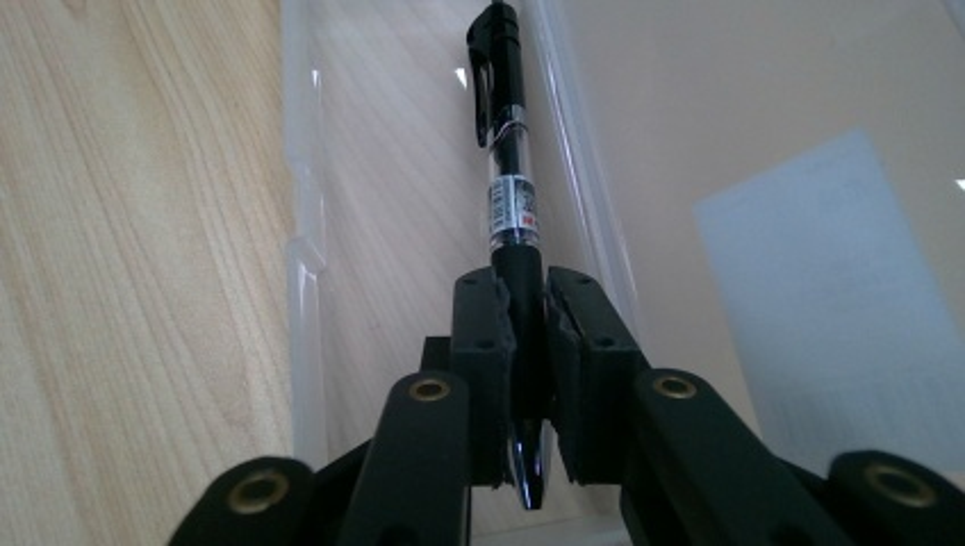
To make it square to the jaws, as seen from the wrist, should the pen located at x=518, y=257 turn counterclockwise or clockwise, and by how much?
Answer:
turn it 5° clockwise
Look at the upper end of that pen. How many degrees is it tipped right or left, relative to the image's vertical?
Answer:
6° left
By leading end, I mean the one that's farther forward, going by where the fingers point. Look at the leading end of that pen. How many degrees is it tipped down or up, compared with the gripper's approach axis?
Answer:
50° up
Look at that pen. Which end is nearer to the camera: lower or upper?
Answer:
the lower end
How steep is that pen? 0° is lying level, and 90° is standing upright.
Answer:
4°
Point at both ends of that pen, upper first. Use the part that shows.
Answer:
x=493, y=1 and x=542, y=508
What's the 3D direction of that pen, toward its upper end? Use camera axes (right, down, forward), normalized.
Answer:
[-0.06, -0.93, 0.37]
